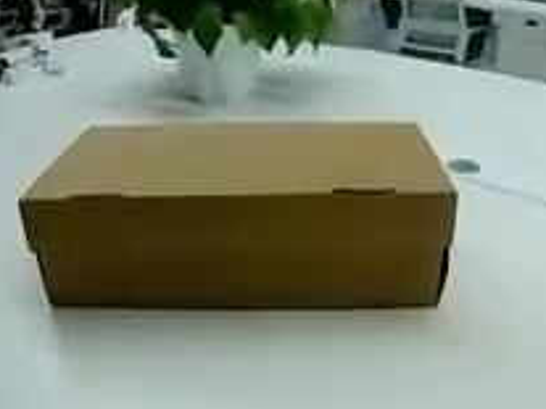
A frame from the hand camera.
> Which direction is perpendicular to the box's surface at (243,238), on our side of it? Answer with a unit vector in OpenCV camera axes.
x=-0.05, y=0.45, z=-0.89
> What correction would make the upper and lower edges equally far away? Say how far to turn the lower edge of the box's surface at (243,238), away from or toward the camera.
Turn it 31 degrees toward the camera
